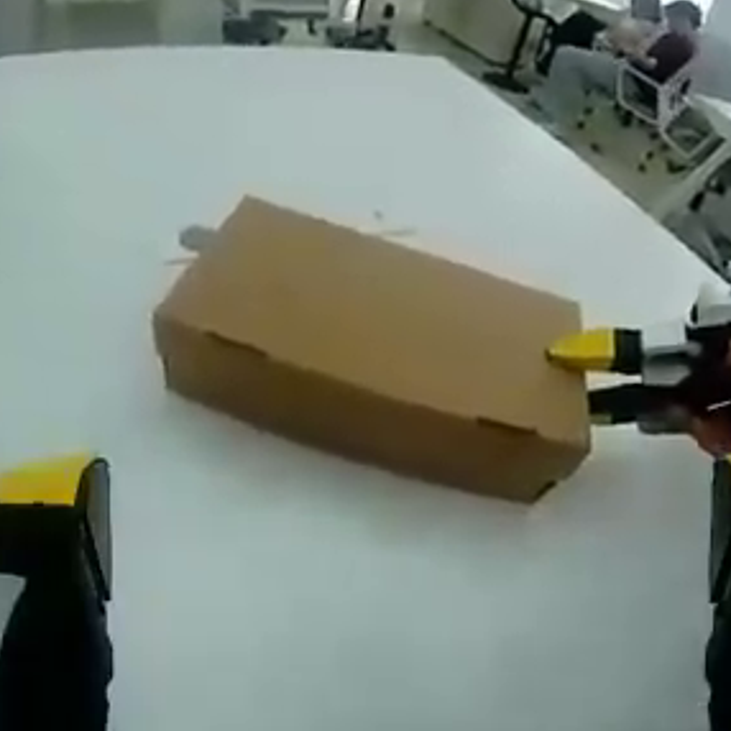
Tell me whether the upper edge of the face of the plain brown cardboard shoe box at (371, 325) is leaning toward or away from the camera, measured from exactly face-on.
away
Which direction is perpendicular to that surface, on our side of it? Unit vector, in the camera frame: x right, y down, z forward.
[0.20, -0.62, -0.76]
